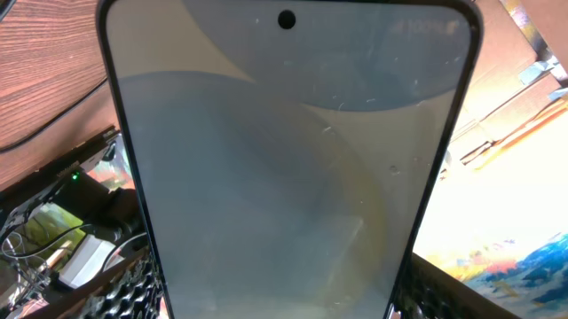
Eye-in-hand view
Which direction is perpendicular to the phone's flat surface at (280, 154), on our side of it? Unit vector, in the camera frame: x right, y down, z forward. [-0.04, 0.43, -0.90]
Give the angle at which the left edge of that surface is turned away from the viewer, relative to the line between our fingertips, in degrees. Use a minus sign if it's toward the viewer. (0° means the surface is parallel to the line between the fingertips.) 2
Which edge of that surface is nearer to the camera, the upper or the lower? upper
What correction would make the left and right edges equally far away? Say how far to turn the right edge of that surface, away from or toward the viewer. turn it away from the viewer by 3 degrees
